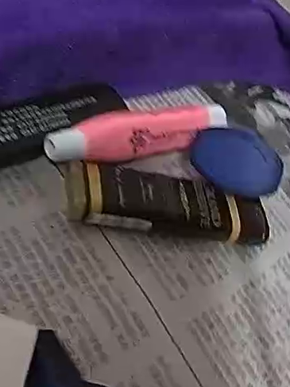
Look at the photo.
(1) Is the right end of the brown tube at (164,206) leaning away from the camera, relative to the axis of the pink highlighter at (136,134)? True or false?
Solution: false
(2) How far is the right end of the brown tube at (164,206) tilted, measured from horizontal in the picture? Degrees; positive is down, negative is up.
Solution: 11
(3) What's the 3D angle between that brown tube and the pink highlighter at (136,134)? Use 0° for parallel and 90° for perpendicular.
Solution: 26°
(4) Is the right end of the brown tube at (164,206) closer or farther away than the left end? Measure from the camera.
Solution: farther away
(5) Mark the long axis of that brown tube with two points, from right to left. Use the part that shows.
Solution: (270,227) and (56,187)
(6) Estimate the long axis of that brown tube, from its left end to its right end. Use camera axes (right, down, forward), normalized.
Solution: x=0.91, y=0.16, z=0.38
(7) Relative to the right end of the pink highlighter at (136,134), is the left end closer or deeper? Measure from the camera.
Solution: closer
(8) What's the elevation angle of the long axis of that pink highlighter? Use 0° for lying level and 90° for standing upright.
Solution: 1°
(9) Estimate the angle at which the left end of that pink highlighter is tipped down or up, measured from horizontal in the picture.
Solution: down by 10°
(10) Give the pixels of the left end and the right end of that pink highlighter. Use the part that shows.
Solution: (44,151) and (226,119)
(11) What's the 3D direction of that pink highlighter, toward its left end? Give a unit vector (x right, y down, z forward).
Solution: x=-0.75, y=0.19, z=-0.63
